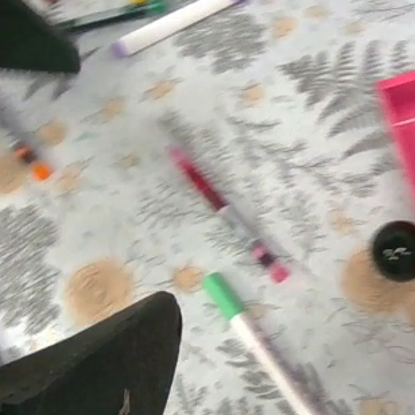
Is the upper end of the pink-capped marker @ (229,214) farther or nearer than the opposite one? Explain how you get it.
Ends: upper (170,148); lower (286,277)
Axis, lower to upper (right, down, forward): x=-0.61, y=-0.70, z=0.38
Result: farther
